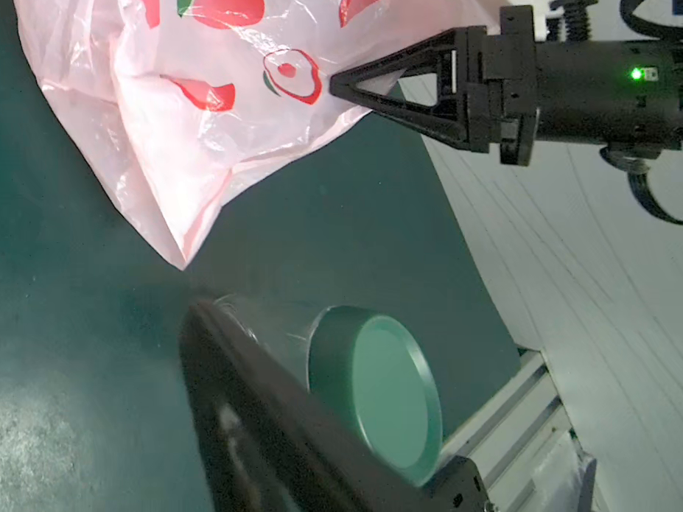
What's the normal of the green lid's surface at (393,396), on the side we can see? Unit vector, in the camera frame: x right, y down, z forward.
x=0.84, y=-0.09, z=-0.54
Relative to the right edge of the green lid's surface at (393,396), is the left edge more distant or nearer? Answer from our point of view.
Nearer.
